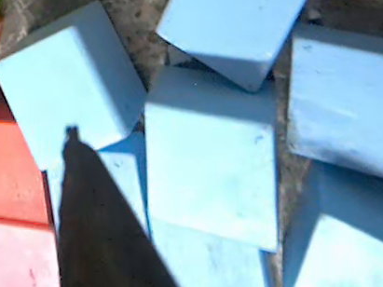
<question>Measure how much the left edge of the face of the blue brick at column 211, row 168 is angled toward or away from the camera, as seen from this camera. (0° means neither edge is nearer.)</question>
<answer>10° away</answer>
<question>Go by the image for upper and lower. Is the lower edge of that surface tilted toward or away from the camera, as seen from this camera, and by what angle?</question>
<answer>26° away</answer>
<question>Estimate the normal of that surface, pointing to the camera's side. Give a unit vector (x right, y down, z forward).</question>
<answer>[-0.18, 0.41, -0.90]</answer>
